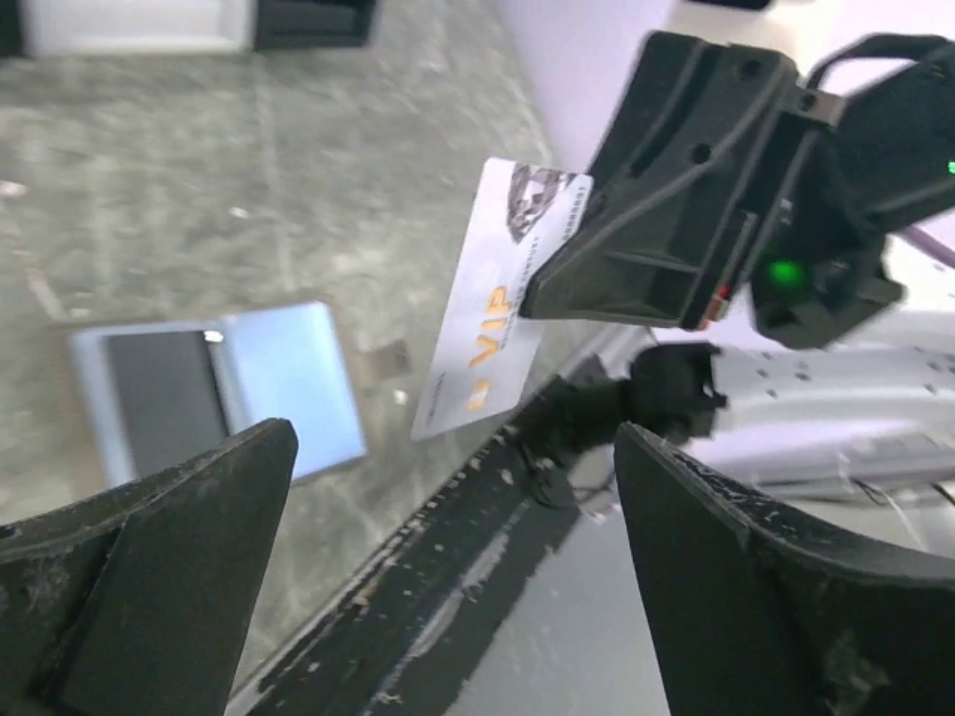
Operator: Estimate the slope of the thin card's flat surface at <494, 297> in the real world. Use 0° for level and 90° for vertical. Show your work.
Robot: Normal (right, down, forward): x=0.70, y=0.46, z=-0.54
Up: x=0.77, y=-0.23, z=-0.60
Result: 41 deg
